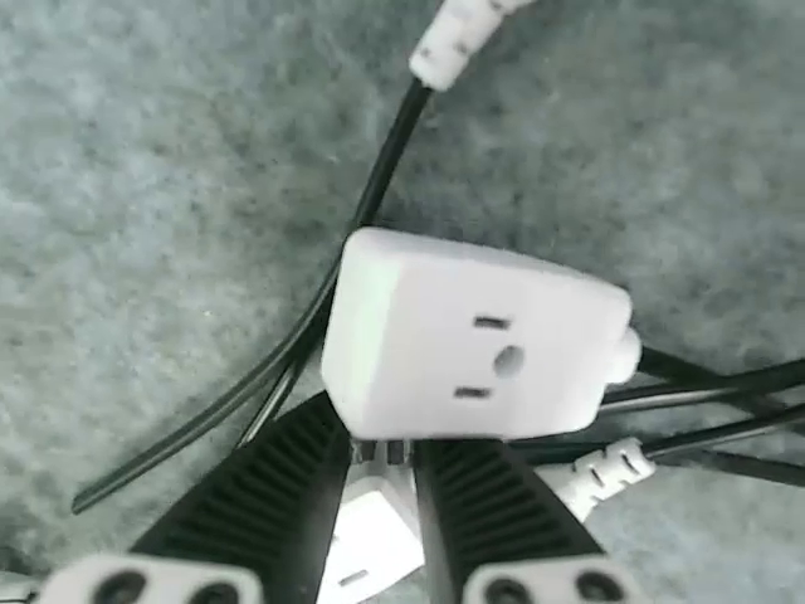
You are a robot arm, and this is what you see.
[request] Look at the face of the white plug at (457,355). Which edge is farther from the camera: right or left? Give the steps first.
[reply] Normal (right, down, forward): [0.24, 0.44, -0.87]
Result: Right
